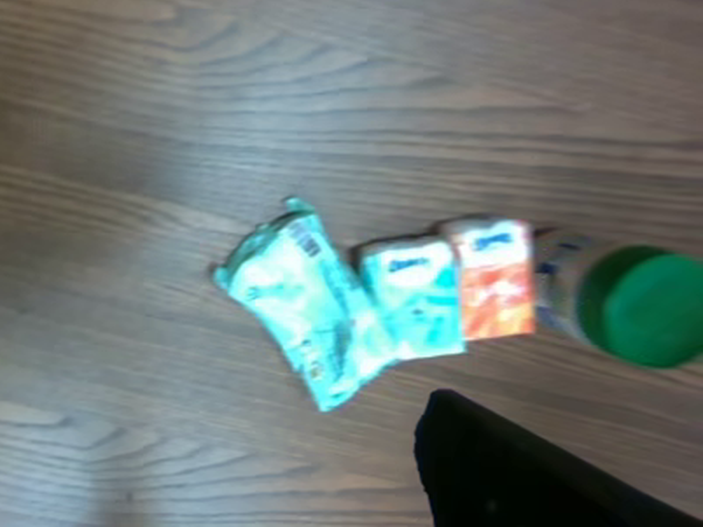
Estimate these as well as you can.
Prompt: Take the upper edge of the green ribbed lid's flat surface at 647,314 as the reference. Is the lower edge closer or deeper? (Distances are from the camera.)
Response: Deeper.

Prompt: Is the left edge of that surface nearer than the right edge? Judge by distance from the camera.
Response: Yes.

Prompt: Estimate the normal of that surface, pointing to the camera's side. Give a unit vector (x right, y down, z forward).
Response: [0.34, 0.20, -0.92]

